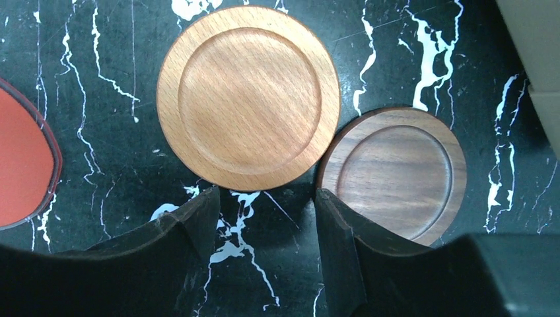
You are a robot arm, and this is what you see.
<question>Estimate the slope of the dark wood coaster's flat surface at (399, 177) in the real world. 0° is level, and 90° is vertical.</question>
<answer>1 degree</answer>
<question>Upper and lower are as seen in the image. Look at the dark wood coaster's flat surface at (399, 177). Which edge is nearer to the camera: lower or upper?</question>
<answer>Upper</answer>
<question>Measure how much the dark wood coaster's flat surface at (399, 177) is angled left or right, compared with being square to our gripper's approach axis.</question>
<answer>Right by 9 degrees</answer>
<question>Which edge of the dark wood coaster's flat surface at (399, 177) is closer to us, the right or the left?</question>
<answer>Left</answer>
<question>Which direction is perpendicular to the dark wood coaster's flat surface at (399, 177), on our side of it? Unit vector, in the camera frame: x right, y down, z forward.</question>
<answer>(0.14, 0.19, -0.97)</answer>
